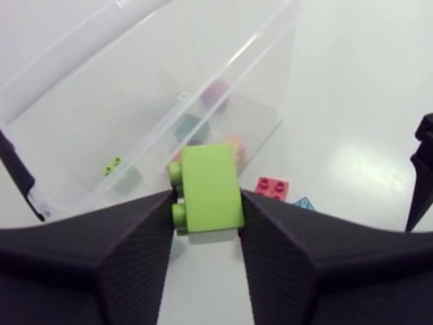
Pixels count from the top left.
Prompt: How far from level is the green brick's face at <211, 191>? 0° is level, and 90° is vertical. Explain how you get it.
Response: Normal (right, down, forward): [0.05, -0.28, -0.96]
Up: [-0.17, -0.53, -0.83]
Result: 21 degrees

